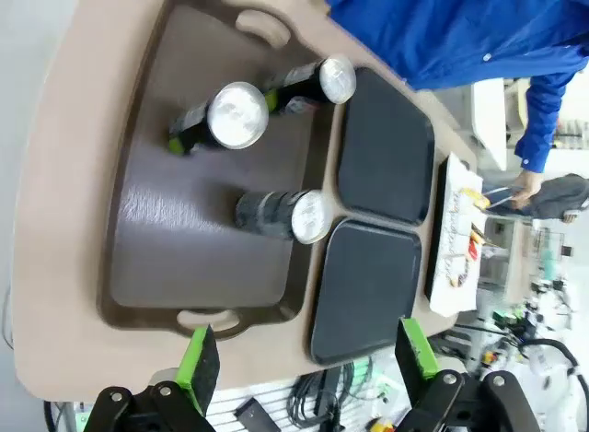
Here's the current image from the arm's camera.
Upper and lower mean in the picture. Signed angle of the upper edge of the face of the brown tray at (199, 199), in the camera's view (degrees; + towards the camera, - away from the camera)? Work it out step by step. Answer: Normal (right, down, forward): x=0.67, y=0.09, z=-0.74
Result: 3
